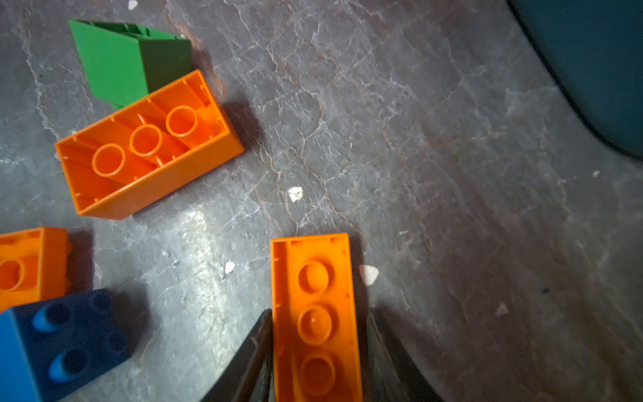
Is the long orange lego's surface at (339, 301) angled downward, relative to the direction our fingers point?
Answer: no
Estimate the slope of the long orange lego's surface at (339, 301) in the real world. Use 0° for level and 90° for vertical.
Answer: 1 deg
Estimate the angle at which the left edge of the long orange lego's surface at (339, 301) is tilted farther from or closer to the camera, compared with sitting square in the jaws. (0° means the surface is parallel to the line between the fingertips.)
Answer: 2 deg farther
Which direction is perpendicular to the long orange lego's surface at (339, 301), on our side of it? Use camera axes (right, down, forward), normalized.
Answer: [0.00, -0.18, -0.98]
